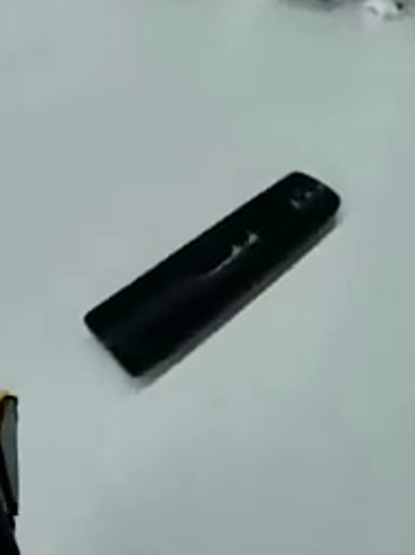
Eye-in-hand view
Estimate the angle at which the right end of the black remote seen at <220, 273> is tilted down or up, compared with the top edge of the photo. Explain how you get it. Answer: Ends: right <331, 187>; left <108, 355>
Result: 37° up
